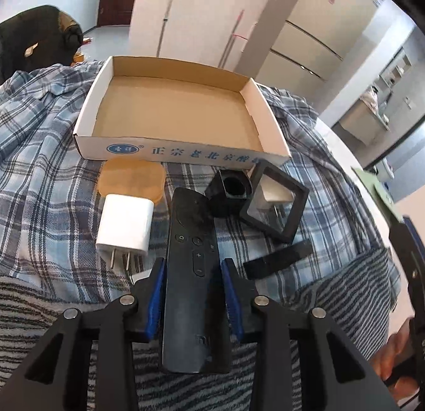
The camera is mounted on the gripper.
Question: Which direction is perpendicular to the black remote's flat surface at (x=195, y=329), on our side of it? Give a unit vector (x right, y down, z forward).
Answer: x=0.39, y=-0.79, z=-0.48

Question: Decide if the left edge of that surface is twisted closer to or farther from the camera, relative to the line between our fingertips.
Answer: Closer.

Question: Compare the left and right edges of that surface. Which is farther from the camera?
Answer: Right.

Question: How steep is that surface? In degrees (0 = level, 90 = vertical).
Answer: 30°.

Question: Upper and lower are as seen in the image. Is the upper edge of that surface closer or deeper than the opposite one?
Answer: Deeper.

